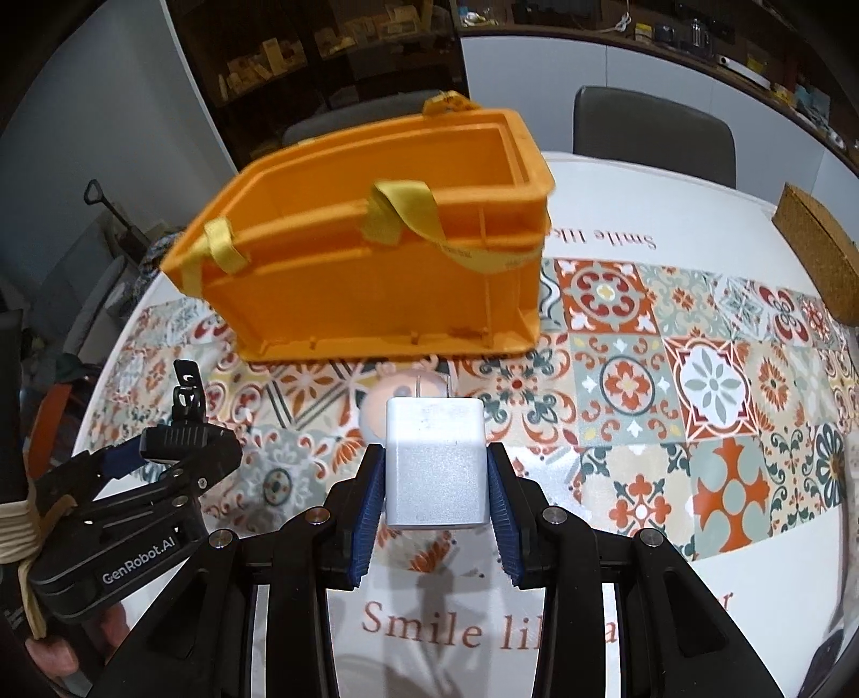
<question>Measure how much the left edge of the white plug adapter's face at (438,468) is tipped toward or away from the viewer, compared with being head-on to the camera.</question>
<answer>2° toward</answer>
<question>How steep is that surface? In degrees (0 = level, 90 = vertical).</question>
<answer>17°</answer>
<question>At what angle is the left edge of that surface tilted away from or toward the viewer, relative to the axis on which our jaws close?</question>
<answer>1° toward</answer>
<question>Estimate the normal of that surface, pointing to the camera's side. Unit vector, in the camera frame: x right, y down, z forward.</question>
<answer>(0.01, -0.38, -0.93)</answer>
